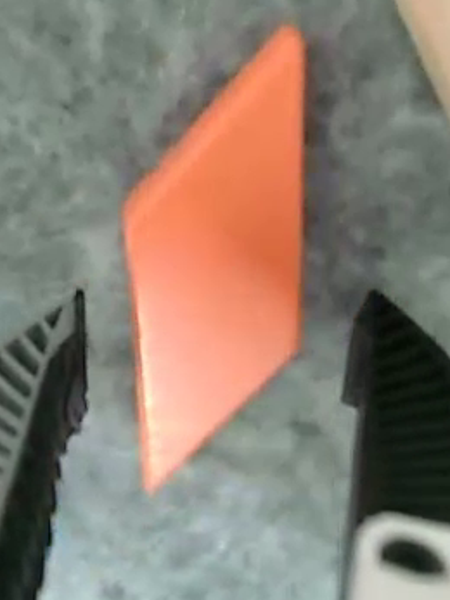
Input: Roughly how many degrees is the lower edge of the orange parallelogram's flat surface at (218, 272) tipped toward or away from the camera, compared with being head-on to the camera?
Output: 29 degrees away.
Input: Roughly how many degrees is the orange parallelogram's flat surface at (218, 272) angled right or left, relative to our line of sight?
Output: 7 degrees right.
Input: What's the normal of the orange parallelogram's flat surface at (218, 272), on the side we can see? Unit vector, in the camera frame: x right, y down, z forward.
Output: x=0.12, y=0.51, z=-0.85
